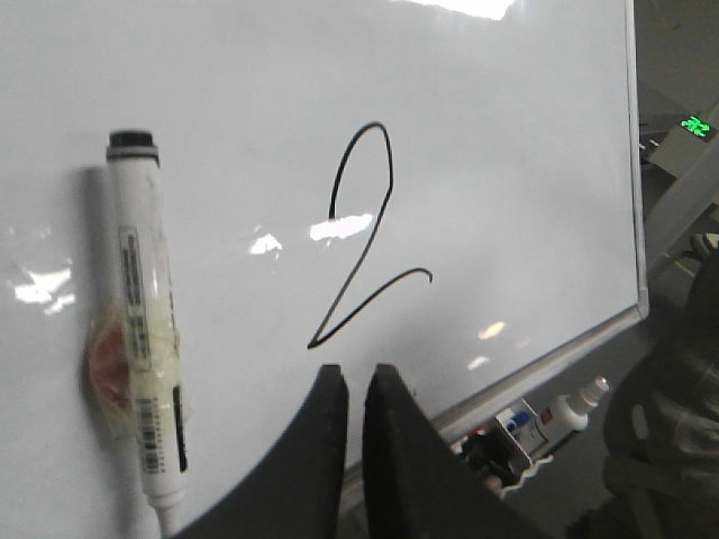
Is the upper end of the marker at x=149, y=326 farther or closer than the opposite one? closer
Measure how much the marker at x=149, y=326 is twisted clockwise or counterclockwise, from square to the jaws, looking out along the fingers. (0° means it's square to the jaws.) 7 degrees CCW
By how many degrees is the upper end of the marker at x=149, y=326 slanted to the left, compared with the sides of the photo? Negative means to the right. 6
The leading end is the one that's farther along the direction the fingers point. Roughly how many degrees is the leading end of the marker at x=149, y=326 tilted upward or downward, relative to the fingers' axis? 73 degrees up
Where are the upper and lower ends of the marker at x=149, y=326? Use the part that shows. x=129, y=130 and x=170, y=536
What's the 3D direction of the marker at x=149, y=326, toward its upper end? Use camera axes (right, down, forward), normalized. (-0.08, -0.99, -0.10)
